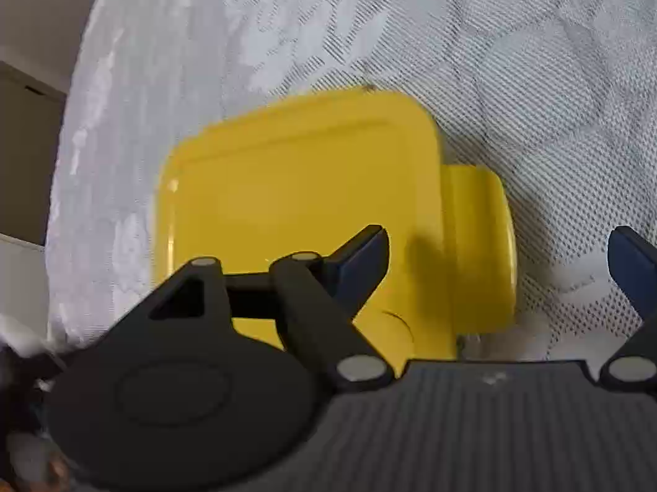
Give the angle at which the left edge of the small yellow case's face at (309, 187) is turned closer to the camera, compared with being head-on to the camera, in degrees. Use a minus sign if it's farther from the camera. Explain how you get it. Normal (right, down, forward): (-0.62, -0.06, -0.79)
Result: -41
